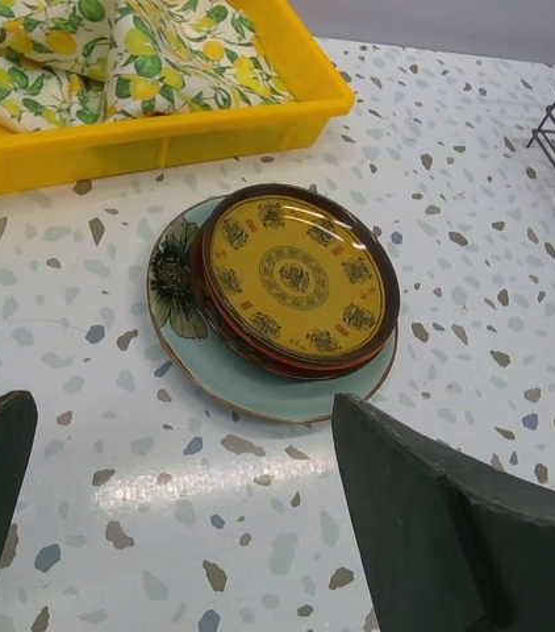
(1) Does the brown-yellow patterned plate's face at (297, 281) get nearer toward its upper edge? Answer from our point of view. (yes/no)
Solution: no
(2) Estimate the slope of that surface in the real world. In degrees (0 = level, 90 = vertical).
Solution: 4 degrees
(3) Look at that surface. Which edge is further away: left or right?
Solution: right
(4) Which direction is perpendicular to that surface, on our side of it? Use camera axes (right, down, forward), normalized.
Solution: x=0.40, y=-0.48, z=-0.78
